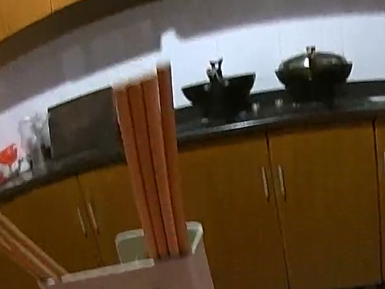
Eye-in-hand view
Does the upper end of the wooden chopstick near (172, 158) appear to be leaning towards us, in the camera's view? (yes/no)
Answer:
yes
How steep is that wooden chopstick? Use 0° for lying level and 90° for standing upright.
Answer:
66°
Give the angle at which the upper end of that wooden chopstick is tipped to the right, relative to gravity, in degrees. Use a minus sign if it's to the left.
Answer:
5
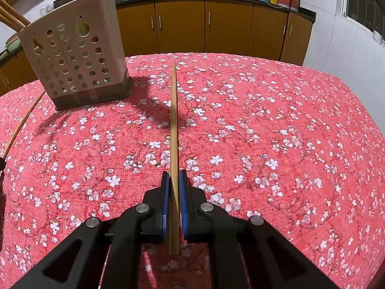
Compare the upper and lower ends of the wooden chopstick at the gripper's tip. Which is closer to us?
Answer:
lower
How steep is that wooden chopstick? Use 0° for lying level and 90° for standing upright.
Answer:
0°
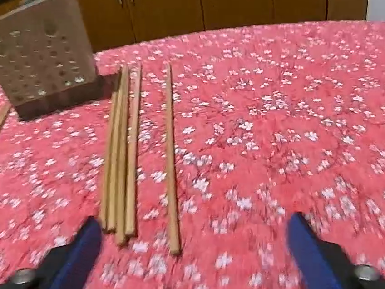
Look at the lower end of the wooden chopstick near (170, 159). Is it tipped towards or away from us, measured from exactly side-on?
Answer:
towards
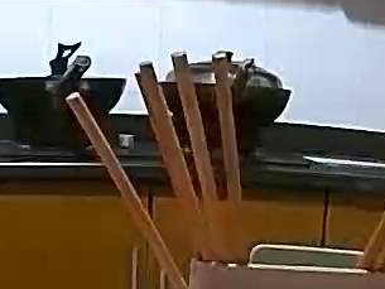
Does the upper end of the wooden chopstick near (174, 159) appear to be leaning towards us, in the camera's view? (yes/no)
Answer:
yes
